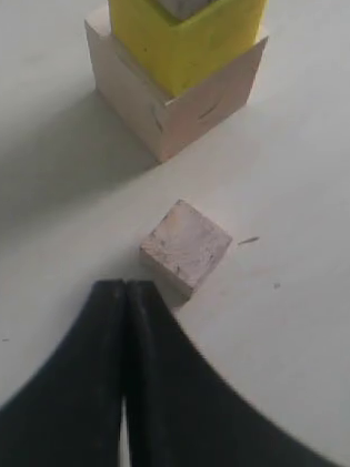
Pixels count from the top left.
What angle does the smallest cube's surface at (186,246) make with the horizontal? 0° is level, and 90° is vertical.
1 deg.
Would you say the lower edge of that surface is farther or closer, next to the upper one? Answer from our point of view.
Closer.
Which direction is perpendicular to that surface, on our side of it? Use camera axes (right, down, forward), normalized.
(0.05, -0.29, -0.96)
